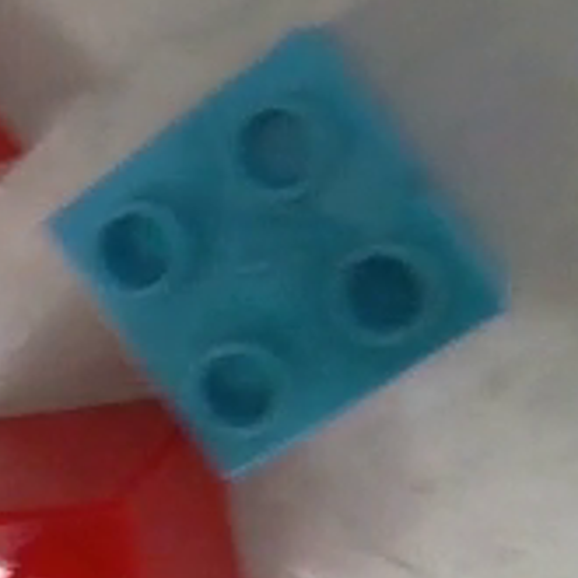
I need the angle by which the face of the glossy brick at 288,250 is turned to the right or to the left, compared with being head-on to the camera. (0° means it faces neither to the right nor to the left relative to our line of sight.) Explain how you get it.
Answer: Normal (right, down, forward): [-0.14, 0.13, -0.98]
Result: To the left by 8 deg.
